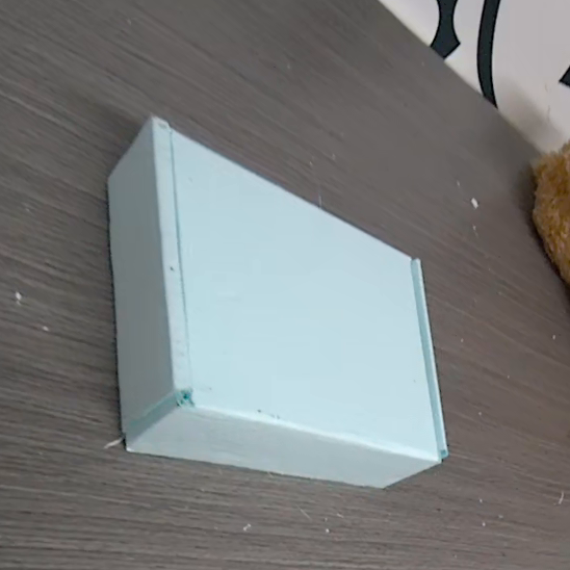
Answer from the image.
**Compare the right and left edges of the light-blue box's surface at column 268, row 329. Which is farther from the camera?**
The right edge

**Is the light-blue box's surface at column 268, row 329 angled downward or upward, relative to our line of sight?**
Upward

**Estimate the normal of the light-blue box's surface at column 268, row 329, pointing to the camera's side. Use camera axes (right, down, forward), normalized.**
x=0.65, y=-0.43, z=-0.63

